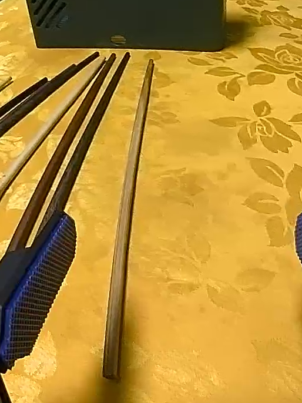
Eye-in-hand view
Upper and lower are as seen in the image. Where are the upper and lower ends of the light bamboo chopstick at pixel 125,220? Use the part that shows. 149,59 and 107,378
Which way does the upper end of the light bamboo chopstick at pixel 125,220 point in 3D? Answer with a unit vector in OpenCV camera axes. (0.07, -0.77, 0.64)
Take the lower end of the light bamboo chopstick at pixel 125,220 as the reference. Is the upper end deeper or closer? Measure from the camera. Deeper.
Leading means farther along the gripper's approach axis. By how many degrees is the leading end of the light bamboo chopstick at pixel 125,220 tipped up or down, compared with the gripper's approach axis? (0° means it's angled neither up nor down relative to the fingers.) 23° up.
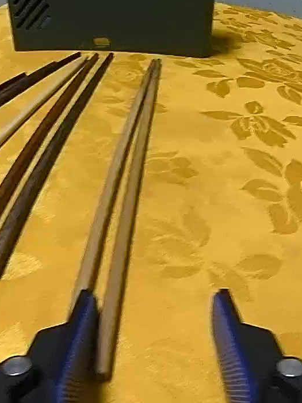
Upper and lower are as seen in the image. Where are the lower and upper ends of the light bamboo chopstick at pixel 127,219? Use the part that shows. 100,378 and 158,60
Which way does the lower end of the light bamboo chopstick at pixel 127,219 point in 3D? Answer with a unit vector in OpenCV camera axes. (-0.09, 0.68, -0.73)
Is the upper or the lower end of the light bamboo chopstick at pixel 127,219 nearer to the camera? The lower end.
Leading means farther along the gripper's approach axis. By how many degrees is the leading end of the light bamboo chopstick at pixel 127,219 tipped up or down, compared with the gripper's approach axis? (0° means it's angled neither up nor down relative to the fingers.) 30° up.
